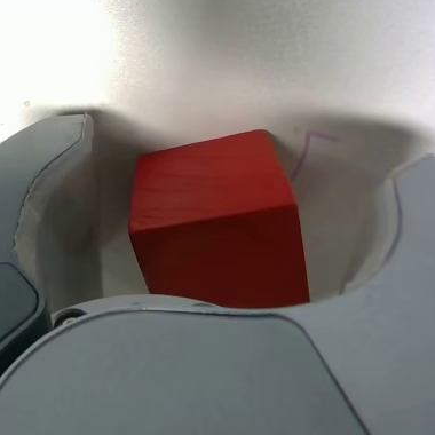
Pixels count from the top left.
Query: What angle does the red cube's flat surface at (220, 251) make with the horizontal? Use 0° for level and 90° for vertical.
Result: 4°
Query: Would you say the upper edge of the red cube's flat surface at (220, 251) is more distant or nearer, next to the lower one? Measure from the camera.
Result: nearer
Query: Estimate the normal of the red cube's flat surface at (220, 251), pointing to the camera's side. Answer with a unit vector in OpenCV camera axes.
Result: (0.11, 0.53, -0.84)
